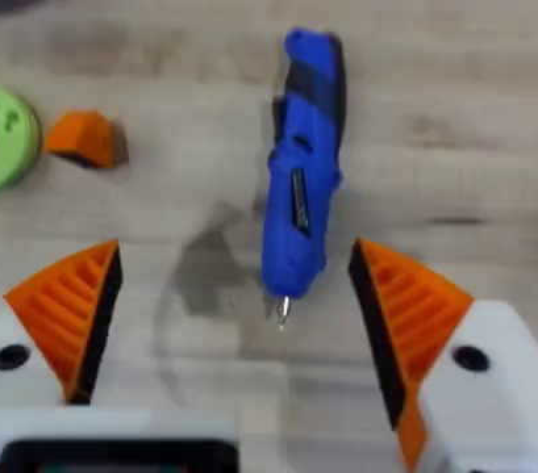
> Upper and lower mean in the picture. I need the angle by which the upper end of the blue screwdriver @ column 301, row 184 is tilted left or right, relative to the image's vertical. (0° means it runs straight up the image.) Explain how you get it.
Ends: upper column 321, row 30; lower column 283, row 329
Result: Right by 7 degrees.
